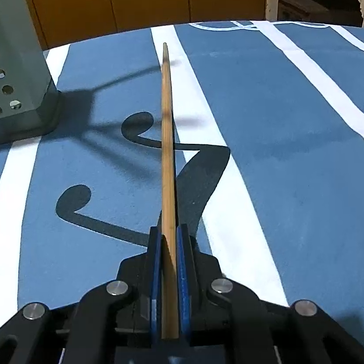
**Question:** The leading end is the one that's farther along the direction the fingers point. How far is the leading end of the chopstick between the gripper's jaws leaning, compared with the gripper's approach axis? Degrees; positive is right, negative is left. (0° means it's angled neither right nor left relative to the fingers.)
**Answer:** -1

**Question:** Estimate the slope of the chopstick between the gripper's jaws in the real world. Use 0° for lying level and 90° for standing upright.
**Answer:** 3 degrees.

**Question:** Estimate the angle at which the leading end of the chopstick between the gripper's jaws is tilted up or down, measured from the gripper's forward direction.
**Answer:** 32 degrees up.

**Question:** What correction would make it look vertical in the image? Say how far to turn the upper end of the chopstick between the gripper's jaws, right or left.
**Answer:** Turn it 1 degree right.

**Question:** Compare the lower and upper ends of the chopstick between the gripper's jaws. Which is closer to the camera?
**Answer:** Lower.

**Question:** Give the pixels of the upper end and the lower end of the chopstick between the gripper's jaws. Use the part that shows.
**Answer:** <165, 43> and <172, 338>

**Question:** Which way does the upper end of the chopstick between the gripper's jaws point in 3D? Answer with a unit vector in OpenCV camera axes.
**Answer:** (-0.05, -0.76, 0.64)

